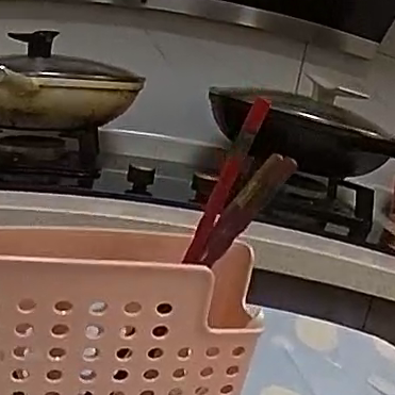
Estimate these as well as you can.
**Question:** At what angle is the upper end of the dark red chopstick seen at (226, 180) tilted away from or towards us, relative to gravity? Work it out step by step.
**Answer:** Ends: upper (264, 97); lower (189, 263)
Axis, lower to upper (right, down, forward): (0.38, -0.92, -0.06)
Up: (0.20, -0.96, -0.18)
Result: 7° away from us.

